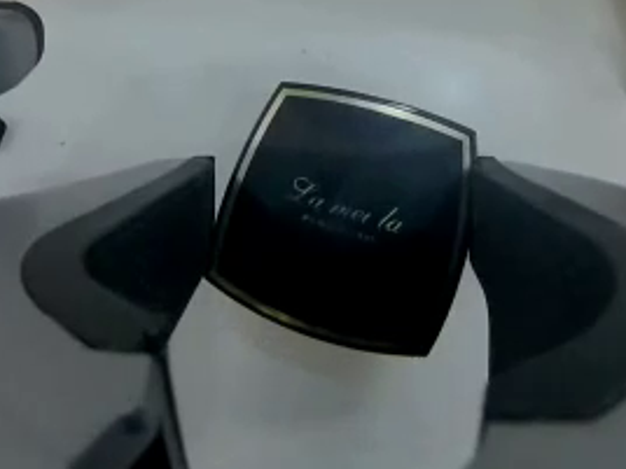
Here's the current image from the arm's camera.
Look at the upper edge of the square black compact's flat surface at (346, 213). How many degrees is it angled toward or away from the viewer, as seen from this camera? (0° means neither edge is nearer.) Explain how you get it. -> Normal (right, down, forward): [-0.13, 0.11, -0.98]
Result: toward the viewer by 4 deg
